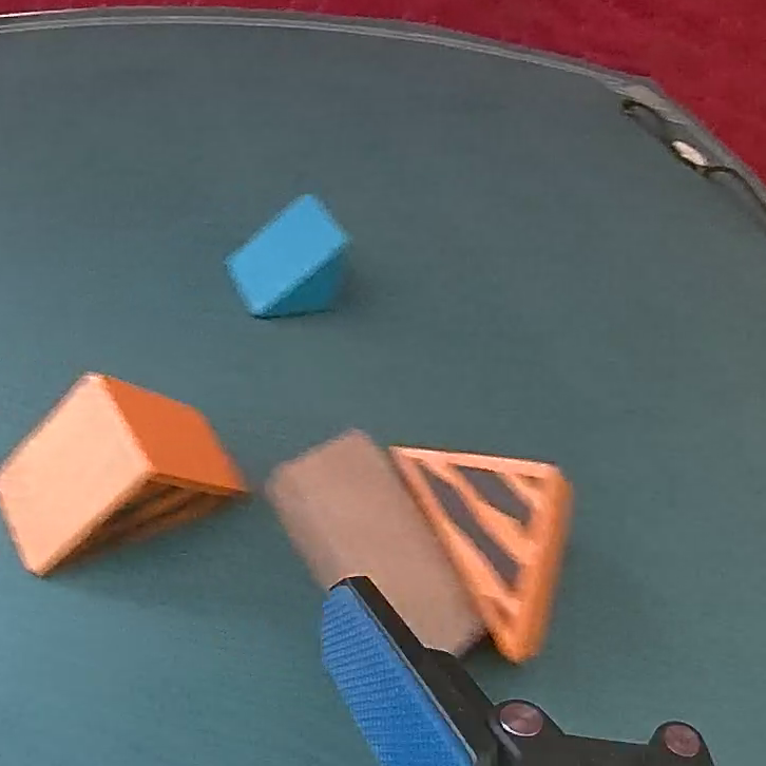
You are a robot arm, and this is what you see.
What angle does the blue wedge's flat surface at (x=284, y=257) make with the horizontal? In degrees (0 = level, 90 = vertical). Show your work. Normal (right, down, forward): (-0.40, -0.38, -0.84)
Up: (0.28, -0.66, -0.70)
Result: 44°
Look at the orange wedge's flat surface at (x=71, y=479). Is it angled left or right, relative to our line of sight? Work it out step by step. Normal (right, down, forward): (-0.30, -0.25, -0.92)
Result: Left
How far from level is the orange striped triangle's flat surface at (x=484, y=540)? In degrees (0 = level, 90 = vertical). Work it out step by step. Normal (right, down, forward): (-0.47, -0.22, -0.86)
Up: (0.28, -0.66, -0.70)
Result: 53°
